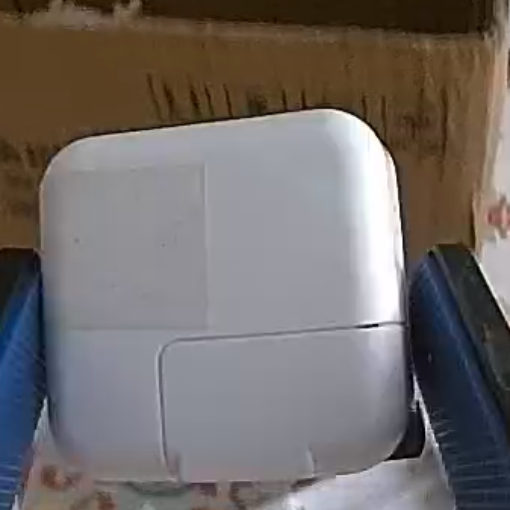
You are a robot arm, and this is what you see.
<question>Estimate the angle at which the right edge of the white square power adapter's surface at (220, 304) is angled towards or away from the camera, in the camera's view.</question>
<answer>10° towards.</answer>
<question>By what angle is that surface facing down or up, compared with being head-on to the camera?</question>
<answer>2° up.</answer>
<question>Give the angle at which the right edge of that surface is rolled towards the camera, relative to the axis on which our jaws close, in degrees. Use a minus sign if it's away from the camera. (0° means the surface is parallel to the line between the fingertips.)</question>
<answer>10</answer>
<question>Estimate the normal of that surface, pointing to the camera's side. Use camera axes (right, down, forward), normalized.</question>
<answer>[-0.14, -0.09, -0.99]</answer>
